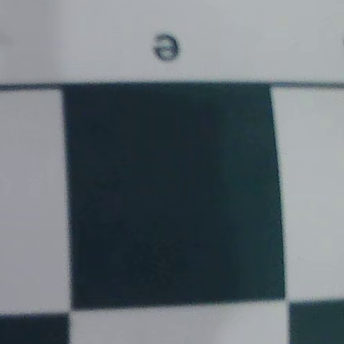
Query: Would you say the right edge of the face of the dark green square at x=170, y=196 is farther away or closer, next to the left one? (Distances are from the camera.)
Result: Farther away.
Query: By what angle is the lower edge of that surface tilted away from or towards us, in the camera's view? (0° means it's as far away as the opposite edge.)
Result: Towards us by 8 degrees.
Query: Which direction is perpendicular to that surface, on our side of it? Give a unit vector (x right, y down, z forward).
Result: (0.17, -0.16, -0.97)
